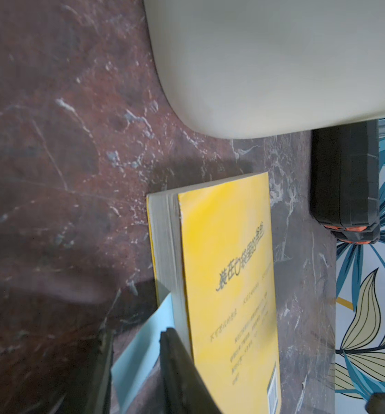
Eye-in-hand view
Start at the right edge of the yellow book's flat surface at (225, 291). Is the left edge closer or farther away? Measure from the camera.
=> Closer.
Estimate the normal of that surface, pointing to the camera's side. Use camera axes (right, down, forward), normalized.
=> x=0.85, y=-0.01, z=-0.53
